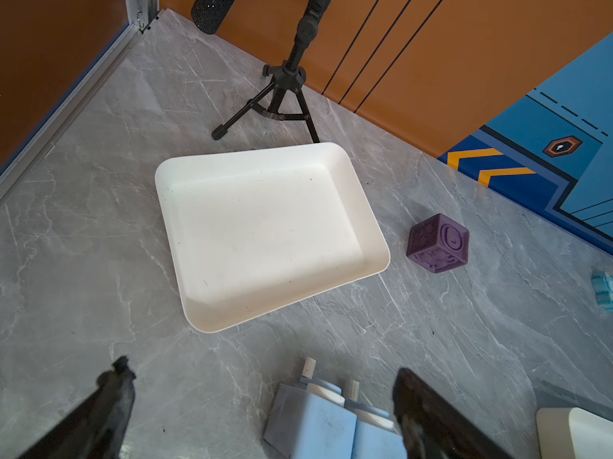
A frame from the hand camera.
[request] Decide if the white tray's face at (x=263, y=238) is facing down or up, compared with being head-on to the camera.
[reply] up
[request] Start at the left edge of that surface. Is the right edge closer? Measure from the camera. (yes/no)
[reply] no
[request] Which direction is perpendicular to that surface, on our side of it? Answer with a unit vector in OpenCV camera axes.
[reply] [0.42, -0.37, -0.83]
